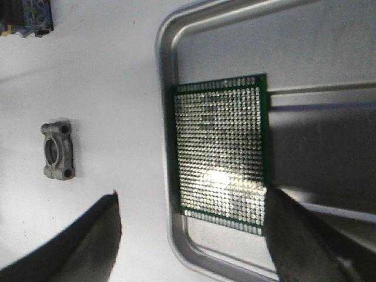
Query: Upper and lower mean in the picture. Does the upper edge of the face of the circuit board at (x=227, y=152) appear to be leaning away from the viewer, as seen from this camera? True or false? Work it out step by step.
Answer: Normal (right, down, forward): [-0.65, 0.12, -0.75]
Result: False.
